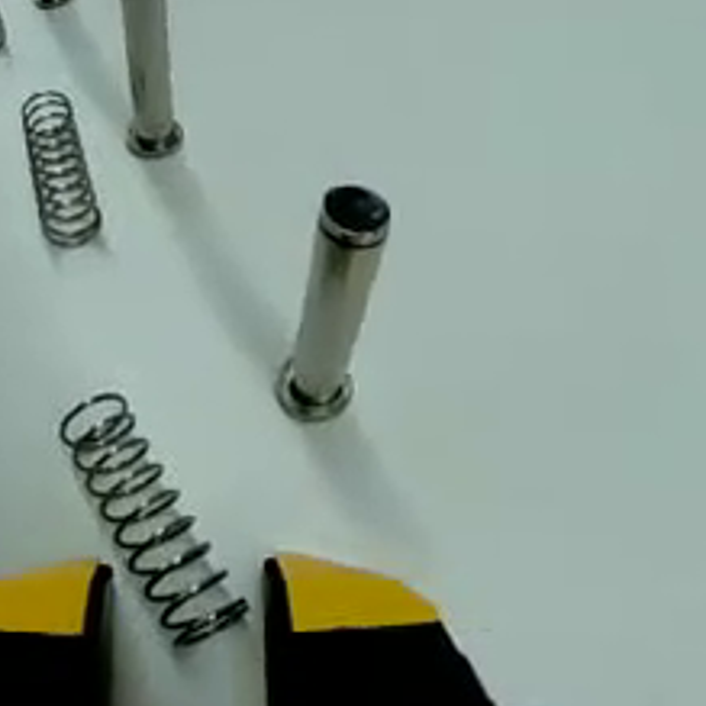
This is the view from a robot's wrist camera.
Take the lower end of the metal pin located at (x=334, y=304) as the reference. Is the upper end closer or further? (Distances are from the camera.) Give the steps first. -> Ends: upper (x=361, y=187); lower (x=304, y=421)
Axis, lower to upper (right, down, forward): (0.17, -0.53, -0.83)
Result: closer
